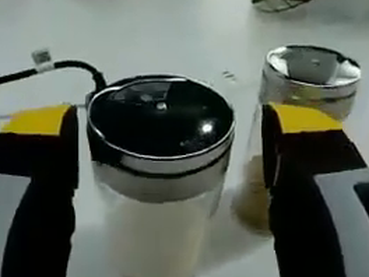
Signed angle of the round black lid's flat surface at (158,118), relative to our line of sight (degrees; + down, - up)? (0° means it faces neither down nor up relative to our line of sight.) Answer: -52
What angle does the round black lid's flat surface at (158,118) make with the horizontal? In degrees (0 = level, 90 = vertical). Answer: 2 degrees
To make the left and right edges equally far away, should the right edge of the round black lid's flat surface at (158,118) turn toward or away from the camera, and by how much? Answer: turn it 1 degree toward the camera
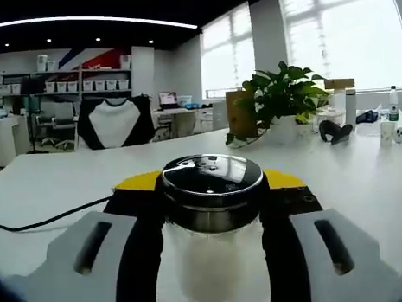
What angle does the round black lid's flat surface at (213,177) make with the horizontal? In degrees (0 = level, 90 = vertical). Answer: 6 degrees
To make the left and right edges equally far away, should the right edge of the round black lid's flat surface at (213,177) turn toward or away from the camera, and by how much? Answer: turn it 2 degrees away from the camera
